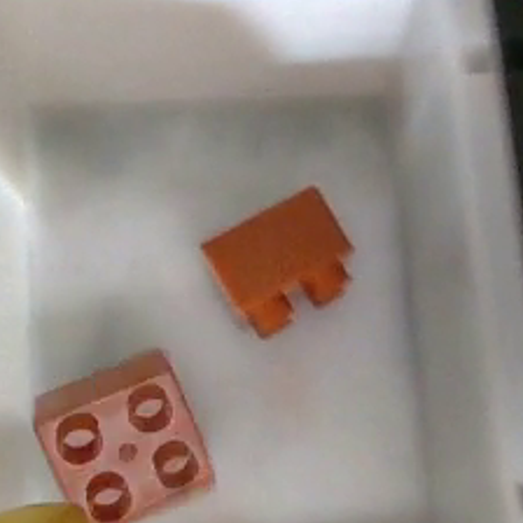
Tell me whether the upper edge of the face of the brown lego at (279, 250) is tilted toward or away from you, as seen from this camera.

Away from me.

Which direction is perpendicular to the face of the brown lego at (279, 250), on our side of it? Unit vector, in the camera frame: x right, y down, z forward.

[0.01, -0.23, -0.97]

